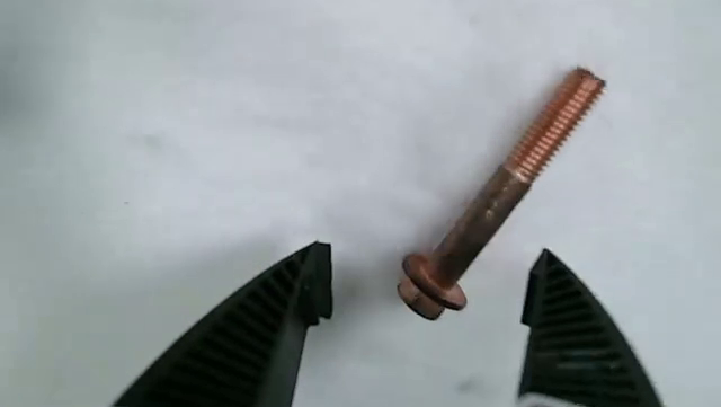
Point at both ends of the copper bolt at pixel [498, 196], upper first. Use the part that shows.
[593, 73] and [412, 309]
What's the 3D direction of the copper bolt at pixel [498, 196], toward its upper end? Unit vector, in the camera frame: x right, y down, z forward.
[0.56, -0.80, -0.21]
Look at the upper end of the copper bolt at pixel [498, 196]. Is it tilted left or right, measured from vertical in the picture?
Right
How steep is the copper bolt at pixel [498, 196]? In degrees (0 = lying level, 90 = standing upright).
8 degrees
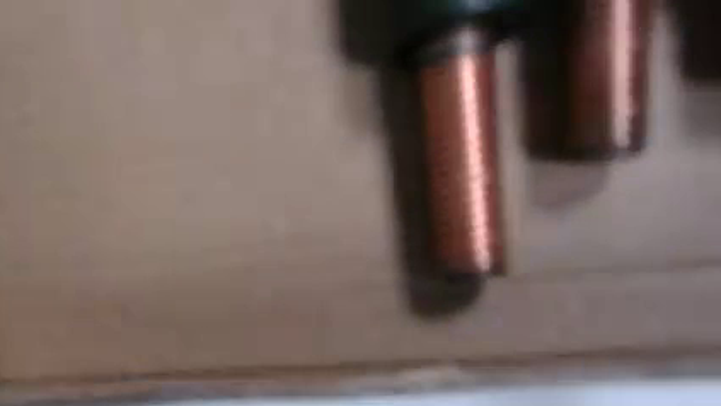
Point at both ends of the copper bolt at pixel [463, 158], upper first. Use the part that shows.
[457, 28] and [468, 277]
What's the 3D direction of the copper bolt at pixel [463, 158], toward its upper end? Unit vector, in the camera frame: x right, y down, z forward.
[-0.10, -0.99, 0.04]
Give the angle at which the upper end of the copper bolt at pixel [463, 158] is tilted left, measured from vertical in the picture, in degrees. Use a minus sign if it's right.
2
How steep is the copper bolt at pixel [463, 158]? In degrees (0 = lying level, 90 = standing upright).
6 degrees
